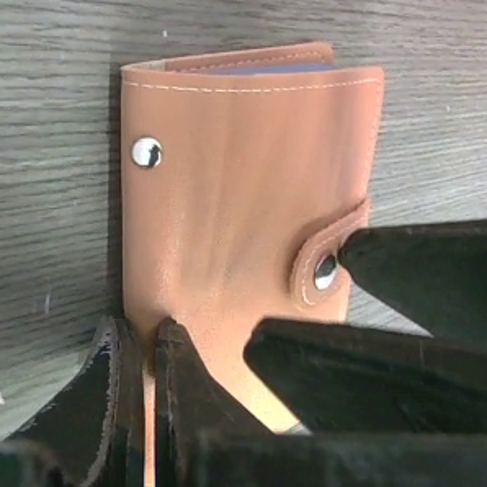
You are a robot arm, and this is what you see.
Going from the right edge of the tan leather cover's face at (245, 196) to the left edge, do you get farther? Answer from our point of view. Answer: No
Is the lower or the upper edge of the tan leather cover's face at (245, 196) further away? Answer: Lower
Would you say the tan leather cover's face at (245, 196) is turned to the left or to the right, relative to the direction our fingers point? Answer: Right
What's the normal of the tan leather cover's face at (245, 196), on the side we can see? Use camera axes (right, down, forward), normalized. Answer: (0.65, 0.30, -0.70)
